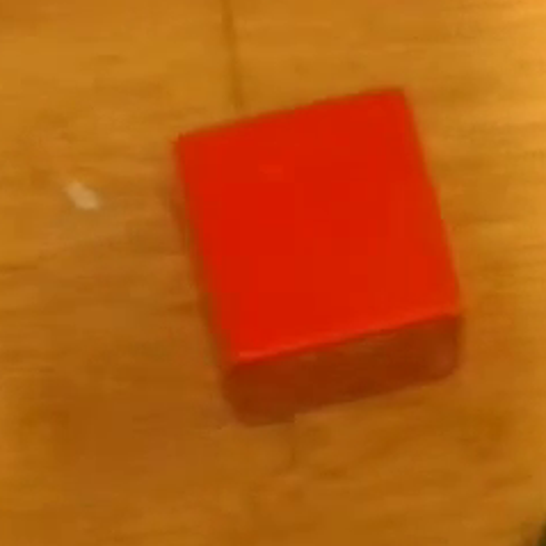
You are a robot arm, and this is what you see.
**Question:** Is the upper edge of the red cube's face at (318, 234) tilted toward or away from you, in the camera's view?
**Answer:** away

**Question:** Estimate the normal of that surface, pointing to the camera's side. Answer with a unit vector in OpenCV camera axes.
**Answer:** [-0.02, -0.36, -0.93]

